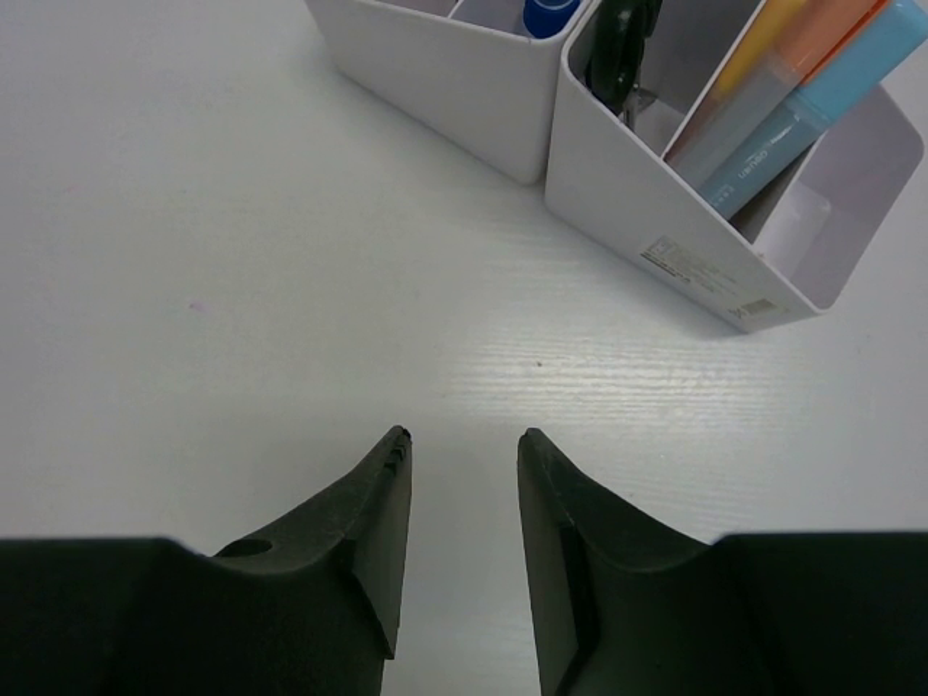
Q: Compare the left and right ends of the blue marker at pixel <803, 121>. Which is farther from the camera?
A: The left end.
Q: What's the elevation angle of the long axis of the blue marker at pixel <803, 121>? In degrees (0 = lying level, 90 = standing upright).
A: 45 degrees.
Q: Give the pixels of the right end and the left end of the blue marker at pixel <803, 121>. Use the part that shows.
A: <924, 11> and <711, 205>
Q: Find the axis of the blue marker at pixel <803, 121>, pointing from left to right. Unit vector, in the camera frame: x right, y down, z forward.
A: x=0.49, y=-0.54, z=-0.68
